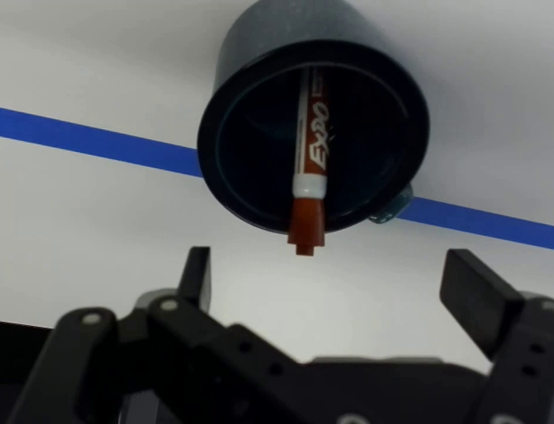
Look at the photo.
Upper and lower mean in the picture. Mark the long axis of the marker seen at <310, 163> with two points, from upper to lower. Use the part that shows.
<317, 66> and <303, 255>
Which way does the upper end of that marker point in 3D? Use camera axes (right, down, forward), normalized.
[0.08, -0.99, 0.11]
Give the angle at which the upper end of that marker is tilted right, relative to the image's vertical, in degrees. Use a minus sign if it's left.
4
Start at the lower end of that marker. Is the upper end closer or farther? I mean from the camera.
farther
